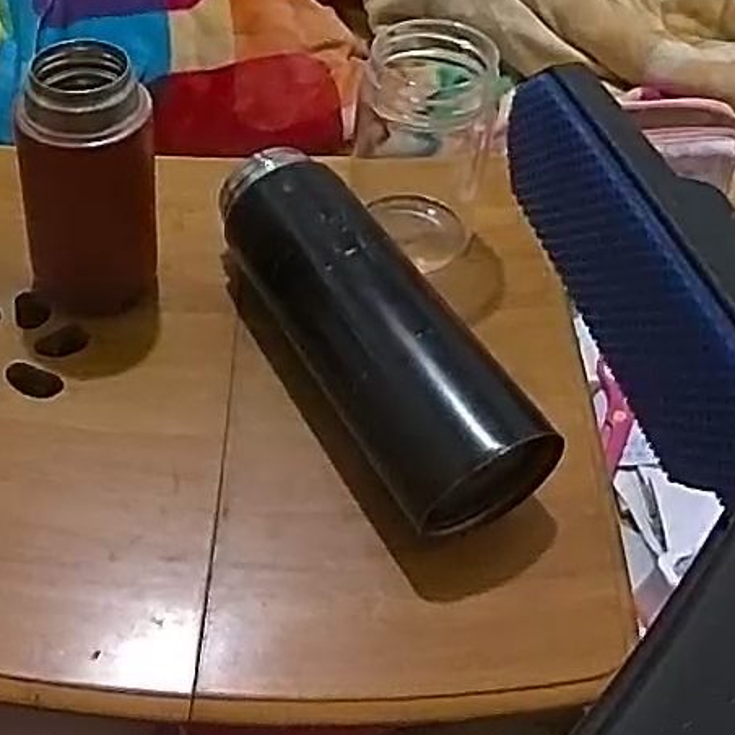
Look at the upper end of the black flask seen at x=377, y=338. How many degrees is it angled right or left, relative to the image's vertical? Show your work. Ends: upper x=251, y=156; lower x=503, y=515
Result: Left by 35 degrees.
